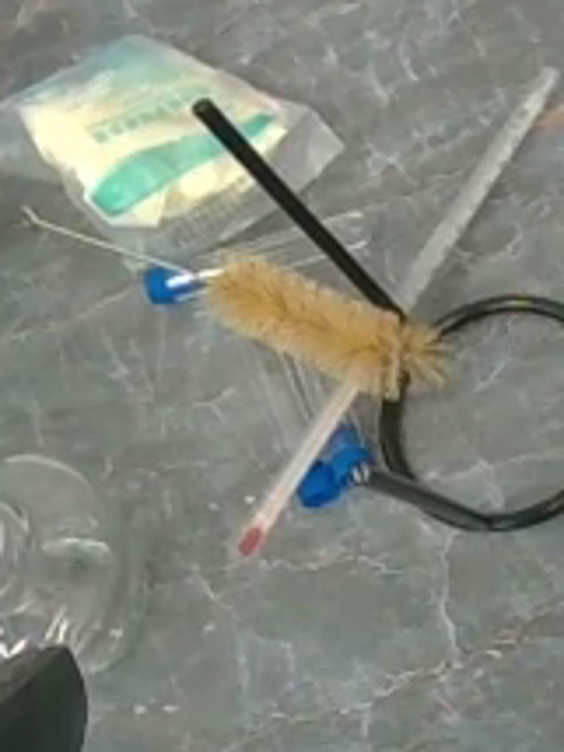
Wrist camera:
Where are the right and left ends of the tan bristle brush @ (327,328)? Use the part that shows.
(443,375) and (208,281)
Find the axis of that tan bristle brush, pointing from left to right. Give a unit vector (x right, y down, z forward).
x=0.74, y=0.32, z=-0.59
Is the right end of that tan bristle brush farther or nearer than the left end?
Nearer
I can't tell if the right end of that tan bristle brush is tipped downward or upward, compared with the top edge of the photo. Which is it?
Down
